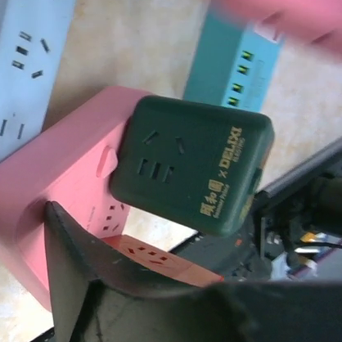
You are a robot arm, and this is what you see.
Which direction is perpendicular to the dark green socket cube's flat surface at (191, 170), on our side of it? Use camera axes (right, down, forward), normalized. [-0.17, -0.04, -0.98]
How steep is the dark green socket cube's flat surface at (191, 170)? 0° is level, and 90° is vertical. 65°.
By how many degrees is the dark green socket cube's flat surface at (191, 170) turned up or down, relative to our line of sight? Up by 3°.
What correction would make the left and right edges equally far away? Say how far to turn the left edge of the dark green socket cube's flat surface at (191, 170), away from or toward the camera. Turn it toward the camera by 7°.
